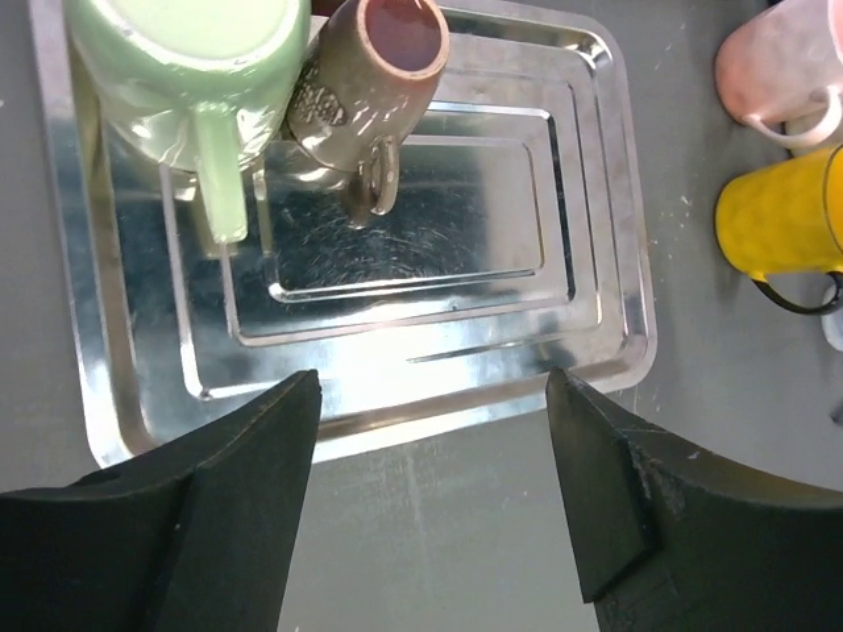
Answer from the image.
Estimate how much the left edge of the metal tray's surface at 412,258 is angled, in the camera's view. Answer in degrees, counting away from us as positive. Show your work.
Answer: Normal (right, down, forward): [0.41, -0.04, -0.91]
Result: -24
